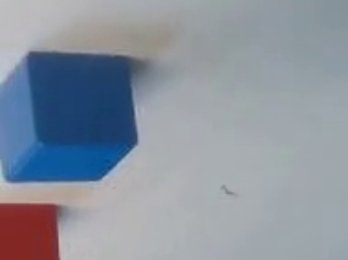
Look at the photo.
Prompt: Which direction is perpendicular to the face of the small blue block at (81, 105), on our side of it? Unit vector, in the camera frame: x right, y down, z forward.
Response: x=0.38, y=-0.40, z=-0.84

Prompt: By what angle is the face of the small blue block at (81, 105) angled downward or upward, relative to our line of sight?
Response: up by 26°

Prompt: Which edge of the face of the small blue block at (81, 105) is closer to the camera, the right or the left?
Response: left

